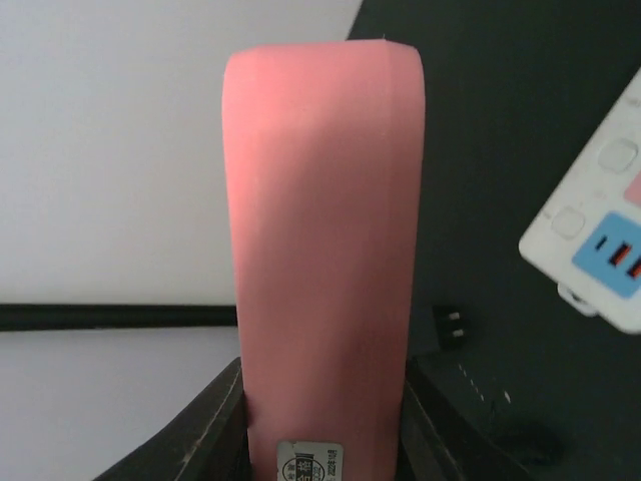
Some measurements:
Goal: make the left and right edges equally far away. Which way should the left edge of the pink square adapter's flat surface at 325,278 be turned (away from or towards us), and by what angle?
Turn it 4° towards us

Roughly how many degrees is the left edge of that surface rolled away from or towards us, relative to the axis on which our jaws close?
4° away

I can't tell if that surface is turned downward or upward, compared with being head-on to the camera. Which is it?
Down

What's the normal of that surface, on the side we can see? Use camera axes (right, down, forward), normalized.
[-0.08, 0.25, -0.96]

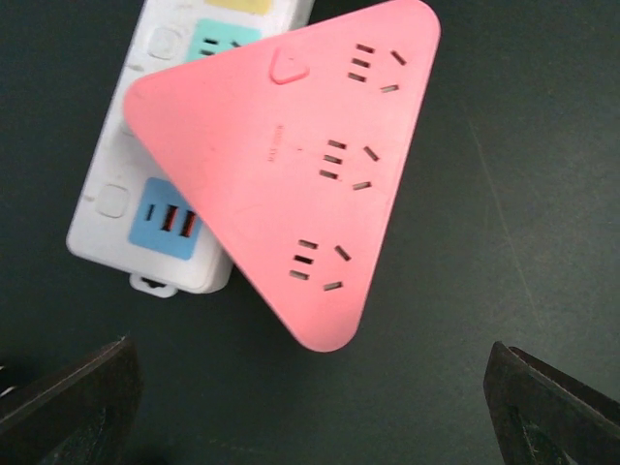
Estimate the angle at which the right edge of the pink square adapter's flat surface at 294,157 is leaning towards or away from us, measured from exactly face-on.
0°

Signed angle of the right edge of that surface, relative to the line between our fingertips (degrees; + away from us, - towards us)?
3

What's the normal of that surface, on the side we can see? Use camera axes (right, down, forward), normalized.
[0.04, -0.04, -1.00]

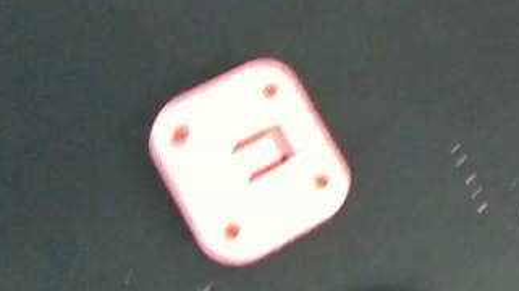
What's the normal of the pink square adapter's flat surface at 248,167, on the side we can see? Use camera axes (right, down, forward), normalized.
[-0.08, -0.19, -0.98]

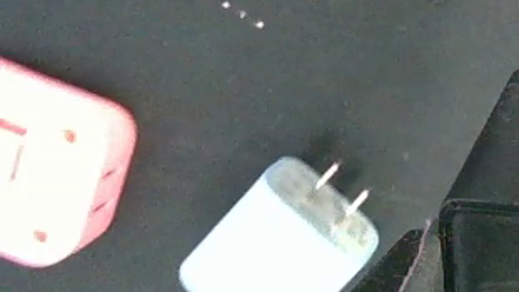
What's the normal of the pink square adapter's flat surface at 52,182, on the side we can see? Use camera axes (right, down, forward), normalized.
[-0.41, 0.26, -0.88]

